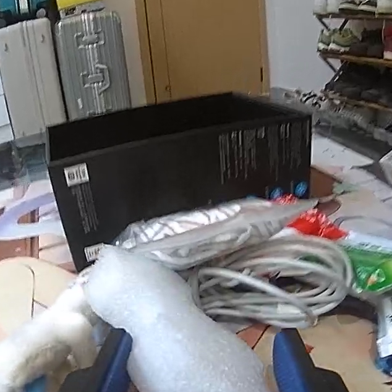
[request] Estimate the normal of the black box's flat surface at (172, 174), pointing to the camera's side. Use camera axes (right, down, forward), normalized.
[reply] x=0.38, y=0.35, z=-0.86
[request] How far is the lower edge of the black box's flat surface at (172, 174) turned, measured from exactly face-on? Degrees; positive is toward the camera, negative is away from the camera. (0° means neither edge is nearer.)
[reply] -19
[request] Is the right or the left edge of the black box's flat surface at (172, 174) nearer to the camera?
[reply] the left edge
